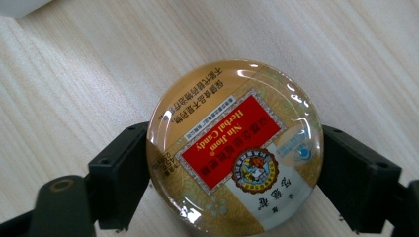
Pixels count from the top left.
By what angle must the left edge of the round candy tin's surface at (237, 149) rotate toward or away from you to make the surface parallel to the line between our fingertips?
0°
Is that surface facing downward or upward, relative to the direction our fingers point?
up
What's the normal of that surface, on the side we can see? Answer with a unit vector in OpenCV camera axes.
[0.01, 0.01, -1.00]
